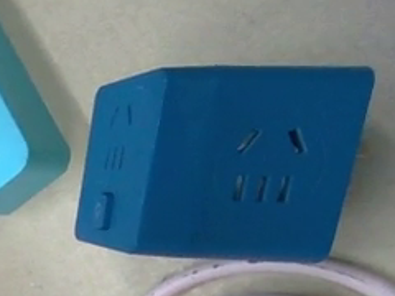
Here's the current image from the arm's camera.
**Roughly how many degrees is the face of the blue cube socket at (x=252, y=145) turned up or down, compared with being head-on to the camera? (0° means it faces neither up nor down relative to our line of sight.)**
0 degrees

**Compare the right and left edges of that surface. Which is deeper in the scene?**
The right edge

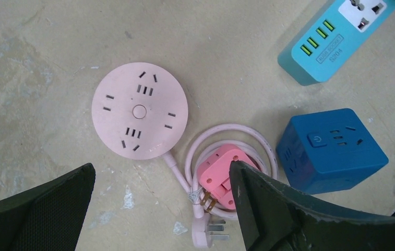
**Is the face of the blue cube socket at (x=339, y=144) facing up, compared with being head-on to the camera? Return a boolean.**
True

